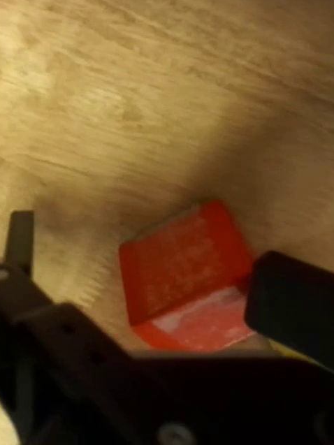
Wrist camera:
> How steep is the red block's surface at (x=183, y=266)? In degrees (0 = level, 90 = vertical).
64°
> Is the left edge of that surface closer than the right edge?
no
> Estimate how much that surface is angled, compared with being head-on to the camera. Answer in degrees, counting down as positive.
-36
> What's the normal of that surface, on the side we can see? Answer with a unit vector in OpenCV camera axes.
(-0.41, -0.60, -0.69)
